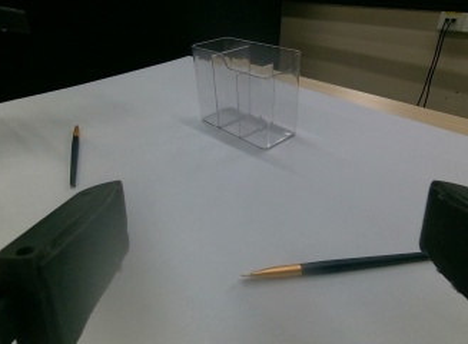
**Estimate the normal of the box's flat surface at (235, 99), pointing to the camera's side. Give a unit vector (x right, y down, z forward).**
[-0.75, 0.43, -0.51]

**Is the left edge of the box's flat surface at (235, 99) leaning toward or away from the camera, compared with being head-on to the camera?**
away

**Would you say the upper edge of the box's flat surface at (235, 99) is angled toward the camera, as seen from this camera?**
yes

